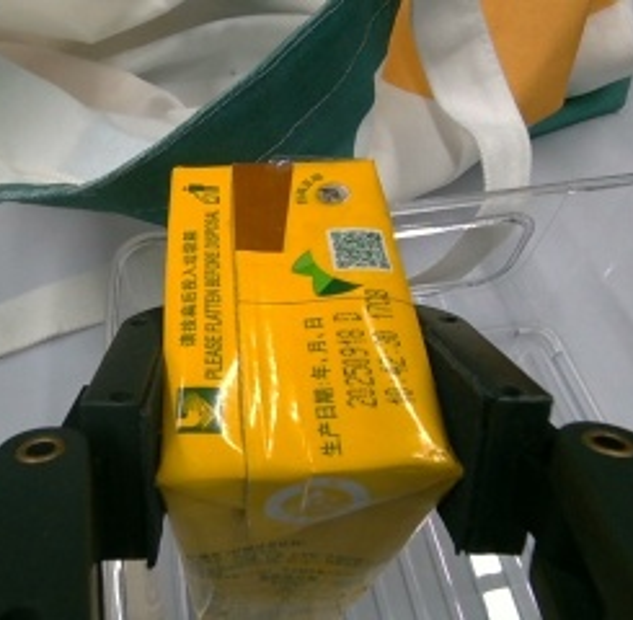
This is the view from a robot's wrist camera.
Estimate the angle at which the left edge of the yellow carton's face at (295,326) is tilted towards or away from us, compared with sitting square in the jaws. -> 1° away from us
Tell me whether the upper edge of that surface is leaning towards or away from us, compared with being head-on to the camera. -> Away from us
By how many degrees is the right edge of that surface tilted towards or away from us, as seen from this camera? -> 5° away from us
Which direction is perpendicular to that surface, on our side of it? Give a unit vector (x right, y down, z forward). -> x=0.10, y=-0.58, z=-0.81
